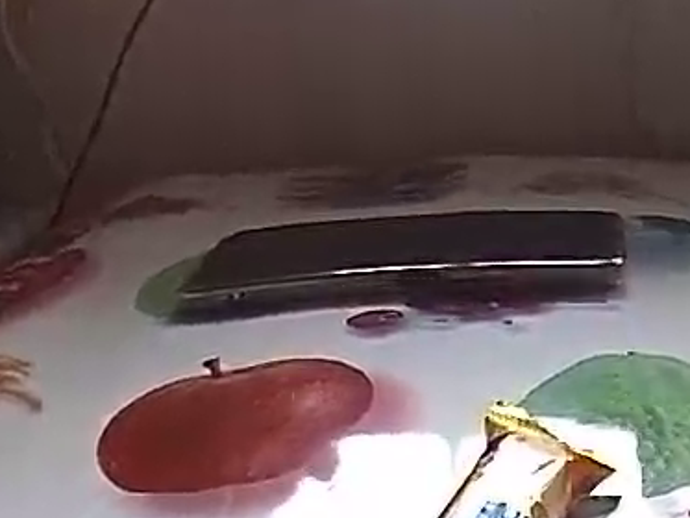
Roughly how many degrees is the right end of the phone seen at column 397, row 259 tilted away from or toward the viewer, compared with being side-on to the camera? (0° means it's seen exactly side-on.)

toward by 8°

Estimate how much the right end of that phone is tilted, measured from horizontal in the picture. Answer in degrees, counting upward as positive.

4

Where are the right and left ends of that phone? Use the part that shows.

column 624, row 254 and column 171, row 282

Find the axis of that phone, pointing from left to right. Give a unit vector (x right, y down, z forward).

x=0.98, y=-0.04, z=-0.17

